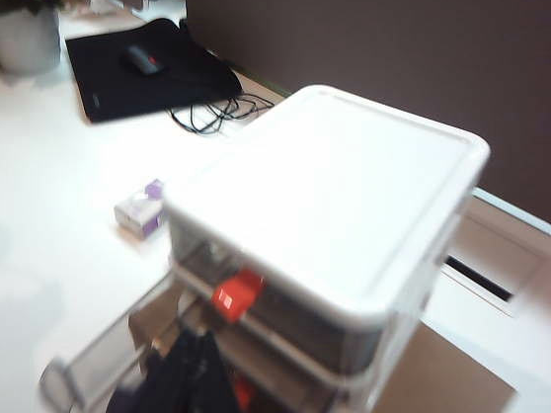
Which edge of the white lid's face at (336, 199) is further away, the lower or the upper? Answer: Upper.
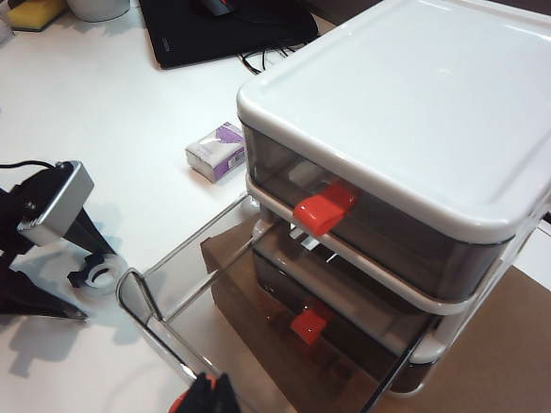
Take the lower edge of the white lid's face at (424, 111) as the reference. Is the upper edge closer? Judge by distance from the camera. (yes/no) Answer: No.
